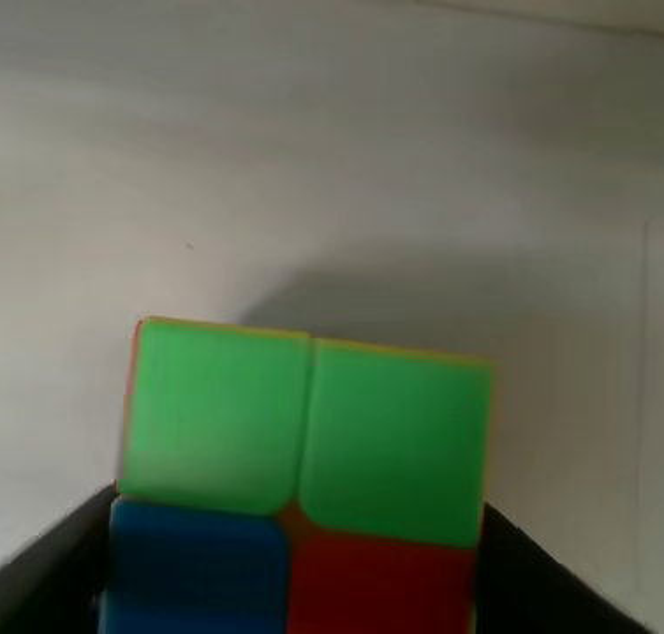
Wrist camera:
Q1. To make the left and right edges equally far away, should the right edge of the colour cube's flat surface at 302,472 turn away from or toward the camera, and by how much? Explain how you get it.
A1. Normal (right, down, forward): [0.07, -0.10, -0.99]
Result: Turn it toward the camera by 1°

